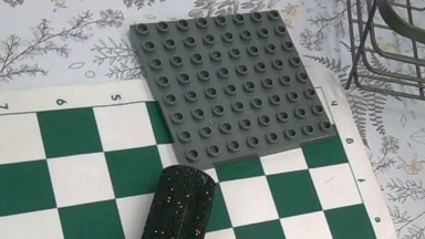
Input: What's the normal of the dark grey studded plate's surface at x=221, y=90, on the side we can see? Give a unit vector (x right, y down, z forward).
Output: x=0.11, y=-0.56, z=-0.82
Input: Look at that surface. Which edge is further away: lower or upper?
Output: the upper edge
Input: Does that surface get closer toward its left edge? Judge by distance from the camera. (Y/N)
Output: Y
